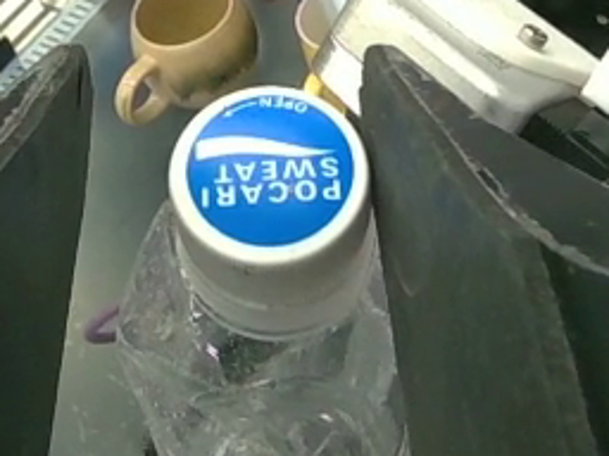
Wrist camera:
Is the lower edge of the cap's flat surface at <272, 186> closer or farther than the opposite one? closer
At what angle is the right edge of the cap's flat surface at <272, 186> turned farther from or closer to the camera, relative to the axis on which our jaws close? closer by 2 degrees
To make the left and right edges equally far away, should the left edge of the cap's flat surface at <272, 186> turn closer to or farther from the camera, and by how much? 0 degrees
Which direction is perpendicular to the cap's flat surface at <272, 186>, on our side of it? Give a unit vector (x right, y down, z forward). [0.03, -0.39, -0.92]
